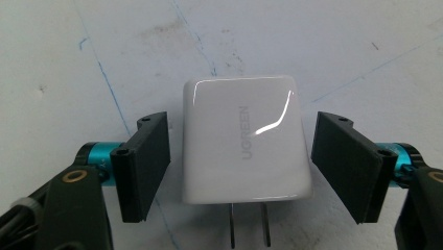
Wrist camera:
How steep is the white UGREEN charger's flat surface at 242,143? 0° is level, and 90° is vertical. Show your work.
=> Normal (right, down, forward): x=-0.01, y=-0.33, z=-0.94
Up: x=0.01, y=-0.33, z=-0.94
Result: 1 degree.
